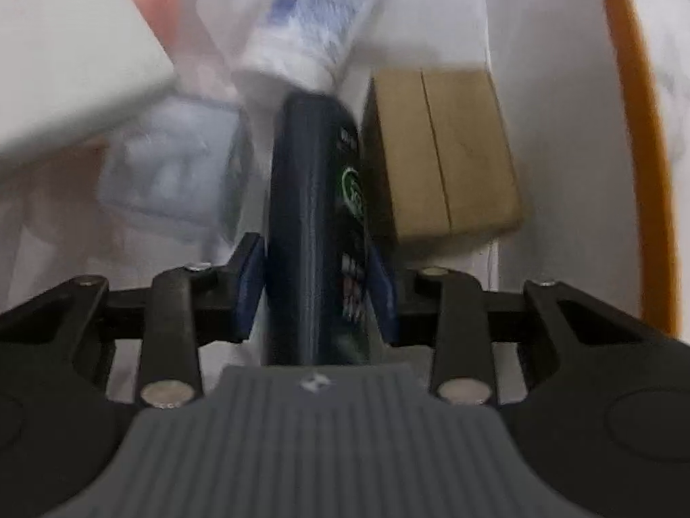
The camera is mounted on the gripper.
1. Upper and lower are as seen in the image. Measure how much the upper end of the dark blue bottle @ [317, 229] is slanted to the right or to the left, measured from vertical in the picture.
Right by 3°
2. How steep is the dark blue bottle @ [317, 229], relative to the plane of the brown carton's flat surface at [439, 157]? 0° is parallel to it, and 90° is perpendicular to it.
17°
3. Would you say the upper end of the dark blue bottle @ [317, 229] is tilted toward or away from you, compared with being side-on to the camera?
Away
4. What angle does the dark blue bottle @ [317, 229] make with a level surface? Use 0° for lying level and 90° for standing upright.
18°
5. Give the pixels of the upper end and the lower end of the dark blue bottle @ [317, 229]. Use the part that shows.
[325, 90] and [309, 366]
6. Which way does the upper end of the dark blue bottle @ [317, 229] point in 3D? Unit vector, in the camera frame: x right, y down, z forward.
[0.02, -0.89, 0.45]
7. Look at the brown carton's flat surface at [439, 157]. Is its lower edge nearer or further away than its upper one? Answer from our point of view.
Nearer
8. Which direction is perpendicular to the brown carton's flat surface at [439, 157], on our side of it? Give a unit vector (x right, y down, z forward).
[0.05, -0.16, -0.99]
